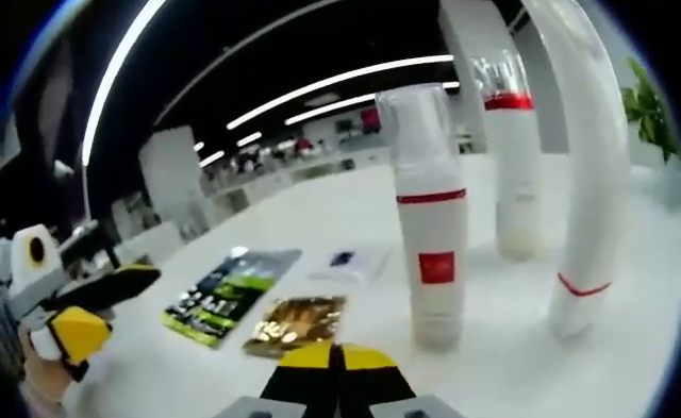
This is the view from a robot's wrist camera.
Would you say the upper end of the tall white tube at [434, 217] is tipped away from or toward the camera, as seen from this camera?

toward the camera

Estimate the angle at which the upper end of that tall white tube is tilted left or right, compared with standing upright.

0 degrees

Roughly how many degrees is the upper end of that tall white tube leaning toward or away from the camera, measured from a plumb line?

4 degrees away from the camera

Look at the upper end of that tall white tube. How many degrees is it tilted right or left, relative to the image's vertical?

5 degrees left

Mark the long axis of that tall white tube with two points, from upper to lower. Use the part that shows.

[410, 86] and [434, 350]

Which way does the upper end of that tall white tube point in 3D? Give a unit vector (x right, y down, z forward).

(-0.21, -0.96, -0.20)

